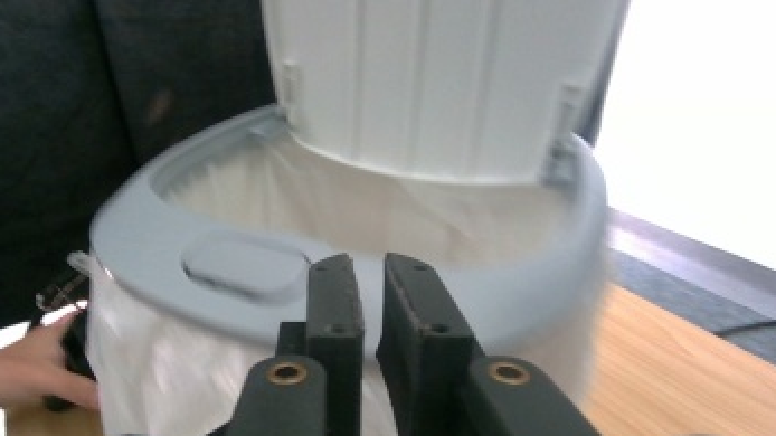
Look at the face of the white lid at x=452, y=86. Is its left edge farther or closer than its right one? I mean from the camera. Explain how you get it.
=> Normal (right, down, forward): x=-0.37, y=0.35, z=-0.86
Result: farther
